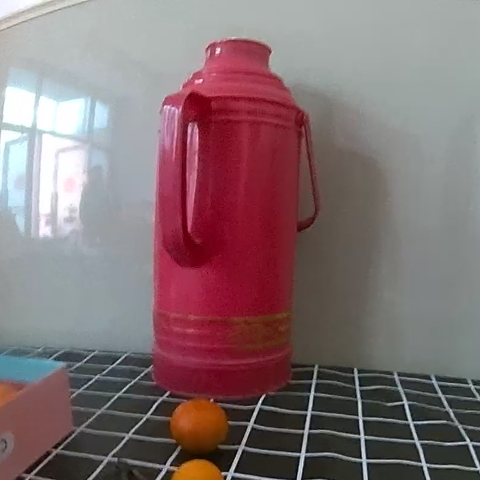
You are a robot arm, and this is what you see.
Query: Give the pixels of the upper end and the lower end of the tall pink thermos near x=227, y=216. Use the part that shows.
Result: x=247, y=39 and x=216, y=398
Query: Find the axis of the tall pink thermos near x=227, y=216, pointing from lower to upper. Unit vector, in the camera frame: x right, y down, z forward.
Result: (0.07, -1.00, -0.06)
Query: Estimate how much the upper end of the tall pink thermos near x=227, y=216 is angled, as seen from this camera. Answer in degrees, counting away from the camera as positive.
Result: -1
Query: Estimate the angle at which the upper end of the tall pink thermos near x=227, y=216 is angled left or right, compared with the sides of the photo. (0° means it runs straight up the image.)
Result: Right by 5°
